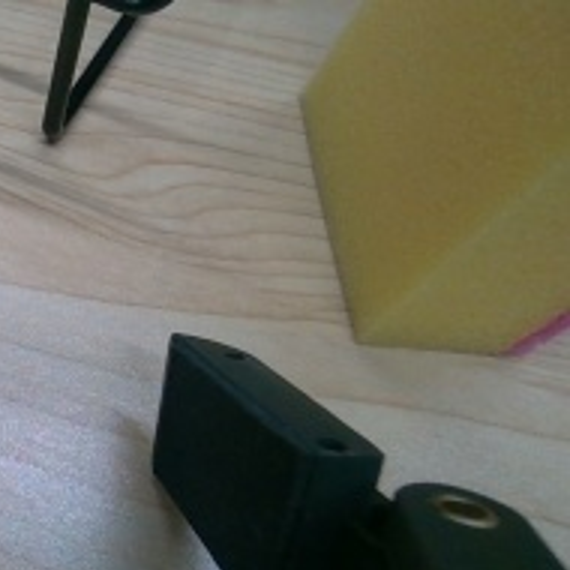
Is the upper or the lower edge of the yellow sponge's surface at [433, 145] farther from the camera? upper
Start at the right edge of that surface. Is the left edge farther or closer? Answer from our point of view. farther
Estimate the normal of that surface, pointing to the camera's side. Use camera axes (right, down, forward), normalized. (-0.90, -0.11, -0.43)
